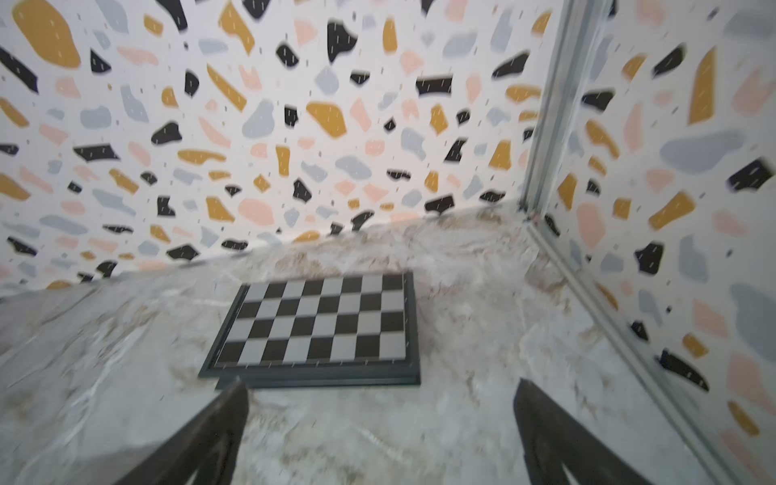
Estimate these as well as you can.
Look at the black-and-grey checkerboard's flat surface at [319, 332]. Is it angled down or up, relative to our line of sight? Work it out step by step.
Normal (right, down, forward): x=-0.13, y=-0.72, z=-0.69
Result: Up
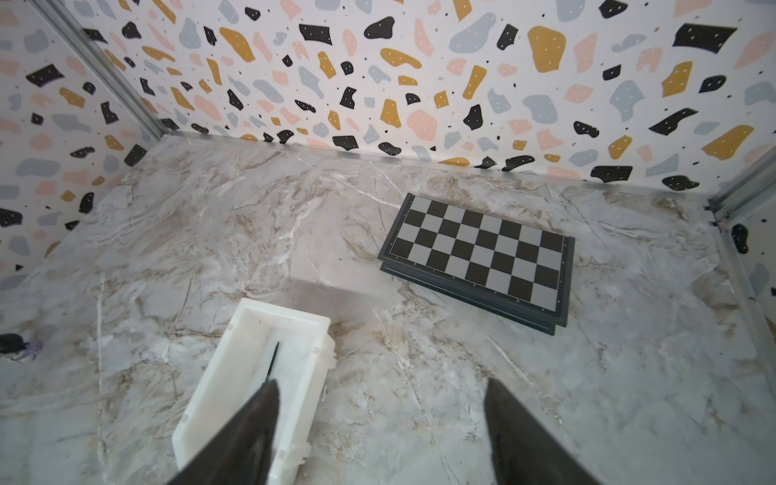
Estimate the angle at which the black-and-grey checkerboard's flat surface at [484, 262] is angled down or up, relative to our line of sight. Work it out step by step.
Normal (right, down, forward): x=-0.11, y=-0.53, z=-0.84
Result: 29 deg up
